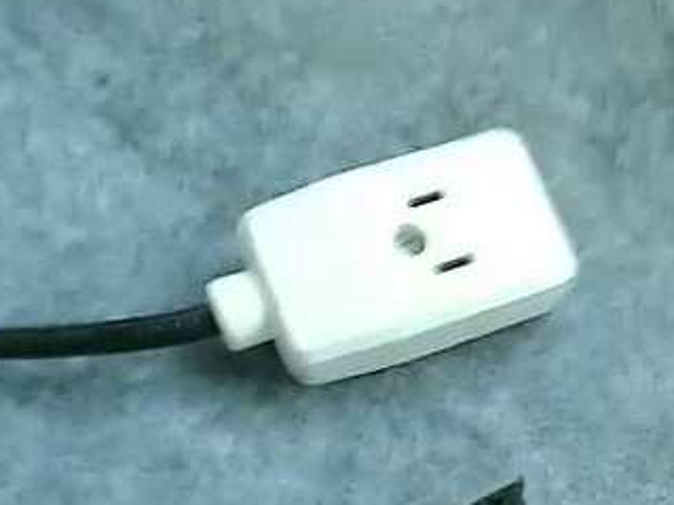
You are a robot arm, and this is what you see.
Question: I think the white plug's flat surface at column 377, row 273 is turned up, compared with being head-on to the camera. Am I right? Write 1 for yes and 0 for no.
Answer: 1

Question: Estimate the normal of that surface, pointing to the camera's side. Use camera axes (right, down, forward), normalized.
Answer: (-0.04, -0.39, -0.92)

